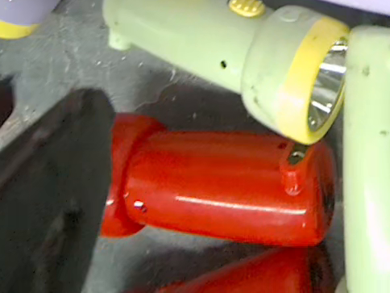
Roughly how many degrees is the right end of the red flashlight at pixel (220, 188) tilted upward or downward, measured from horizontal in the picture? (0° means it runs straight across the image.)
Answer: down by 6 degrees
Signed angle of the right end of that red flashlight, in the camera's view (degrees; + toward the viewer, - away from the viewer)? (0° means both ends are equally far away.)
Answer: 32
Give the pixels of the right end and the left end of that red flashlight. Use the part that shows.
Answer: (335, 200) and (98, 174)
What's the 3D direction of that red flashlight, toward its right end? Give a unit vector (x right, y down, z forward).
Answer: x=0.82, y=0.12, z=-0.55
